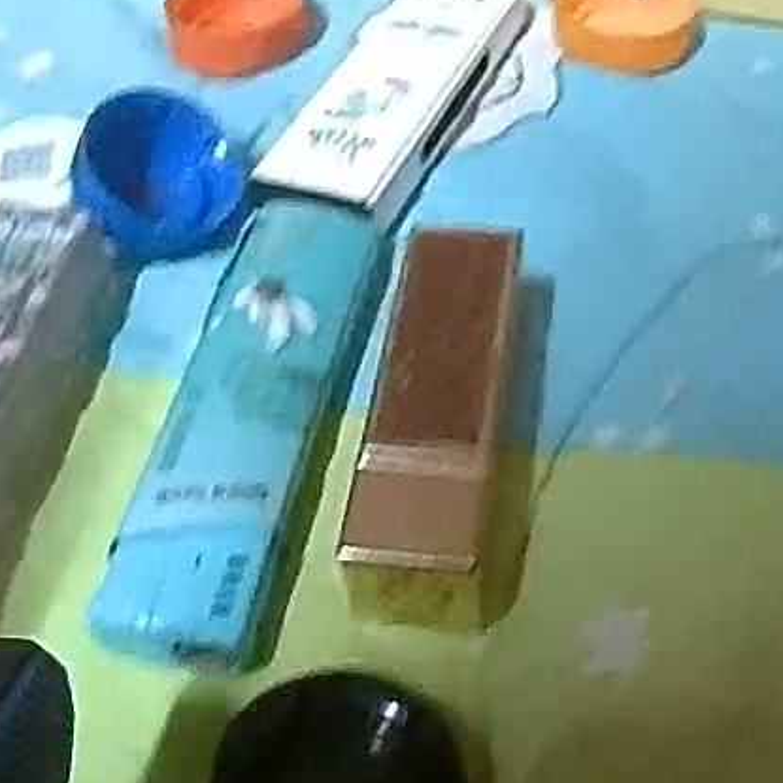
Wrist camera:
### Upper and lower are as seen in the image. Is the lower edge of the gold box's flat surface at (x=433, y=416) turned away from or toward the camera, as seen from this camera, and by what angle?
36 degrees toward the camera

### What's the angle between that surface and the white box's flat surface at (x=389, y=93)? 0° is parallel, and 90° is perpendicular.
4 degrees

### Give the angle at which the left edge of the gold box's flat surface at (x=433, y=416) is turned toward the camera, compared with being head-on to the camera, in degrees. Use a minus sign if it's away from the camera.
-2

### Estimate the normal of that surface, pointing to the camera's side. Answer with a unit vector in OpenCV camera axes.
(-0.05, -0.60, -0.80)

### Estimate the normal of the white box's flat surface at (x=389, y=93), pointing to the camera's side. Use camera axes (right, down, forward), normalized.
(-0.10, -0.64, -0.76)

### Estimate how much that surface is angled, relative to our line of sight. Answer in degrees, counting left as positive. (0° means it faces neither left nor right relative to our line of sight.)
9

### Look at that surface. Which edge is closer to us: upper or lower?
the lower edge

